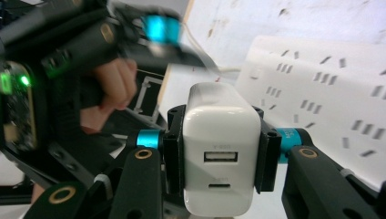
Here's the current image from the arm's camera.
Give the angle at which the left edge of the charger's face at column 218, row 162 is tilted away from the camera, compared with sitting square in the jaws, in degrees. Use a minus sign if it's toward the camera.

1

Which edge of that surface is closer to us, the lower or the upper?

The upper edge

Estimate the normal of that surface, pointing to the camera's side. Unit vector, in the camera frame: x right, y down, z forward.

[-0.01, 0.26, -0.97]

